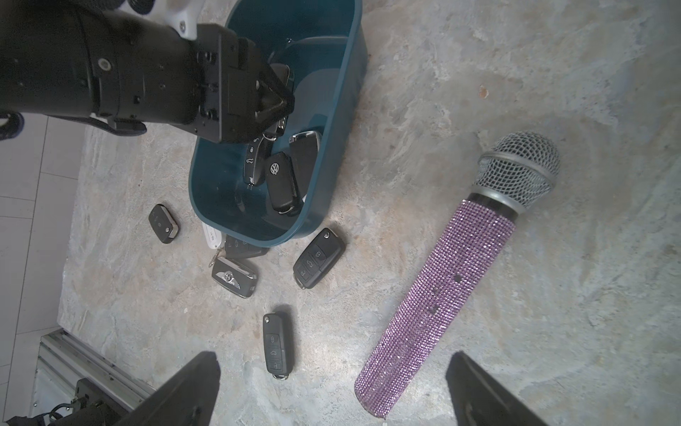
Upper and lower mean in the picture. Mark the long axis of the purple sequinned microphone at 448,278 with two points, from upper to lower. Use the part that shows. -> 540,134 and 365,408
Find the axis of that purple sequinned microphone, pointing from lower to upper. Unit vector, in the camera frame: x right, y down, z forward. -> [0.47, -0.87, -0.16]
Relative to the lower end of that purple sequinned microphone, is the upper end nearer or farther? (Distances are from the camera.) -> nearer
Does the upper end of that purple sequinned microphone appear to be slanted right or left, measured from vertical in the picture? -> right
